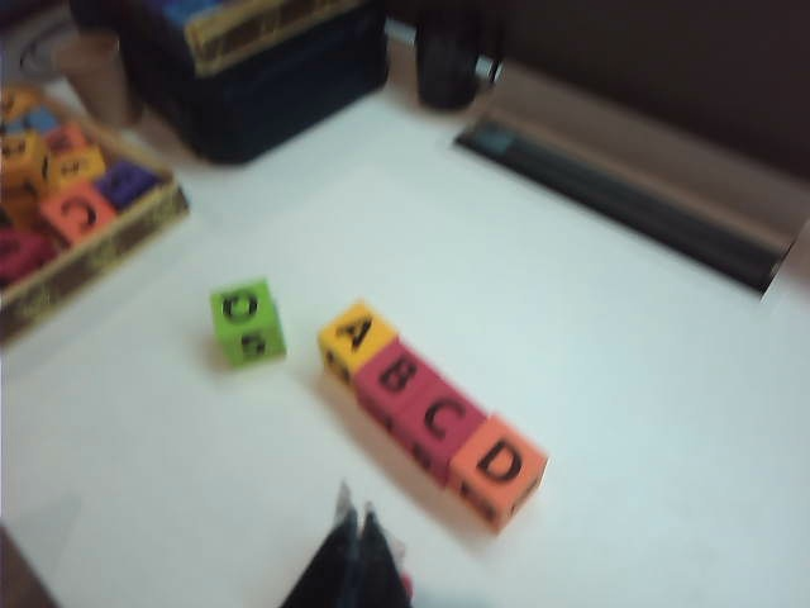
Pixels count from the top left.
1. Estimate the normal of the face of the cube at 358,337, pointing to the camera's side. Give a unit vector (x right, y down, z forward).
x=-0.05, y=-0.59, z=-0.81
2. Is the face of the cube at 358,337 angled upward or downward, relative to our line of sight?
upward
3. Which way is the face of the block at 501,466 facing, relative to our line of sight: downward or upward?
upward
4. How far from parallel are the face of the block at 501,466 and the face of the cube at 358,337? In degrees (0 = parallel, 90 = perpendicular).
0°
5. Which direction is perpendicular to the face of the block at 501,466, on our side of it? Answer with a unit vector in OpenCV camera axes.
x=-0.05, y=-0.59, z=-0.81
